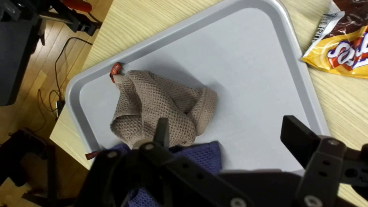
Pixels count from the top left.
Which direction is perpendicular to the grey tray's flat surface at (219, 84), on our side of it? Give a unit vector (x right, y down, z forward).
(-0.27, 0.21, -0.94)
